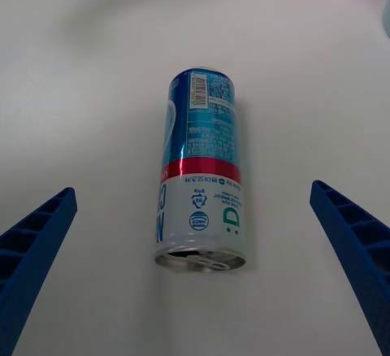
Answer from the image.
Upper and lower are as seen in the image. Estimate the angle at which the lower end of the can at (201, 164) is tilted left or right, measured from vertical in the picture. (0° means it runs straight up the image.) left by 1 degree
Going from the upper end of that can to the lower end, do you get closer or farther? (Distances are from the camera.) closer
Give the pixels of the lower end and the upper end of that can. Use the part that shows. (199, 271) and (203, 67)
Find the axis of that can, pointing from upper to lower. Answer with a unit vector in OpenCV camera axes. x=-0.03, y=0.91, z=-0.42
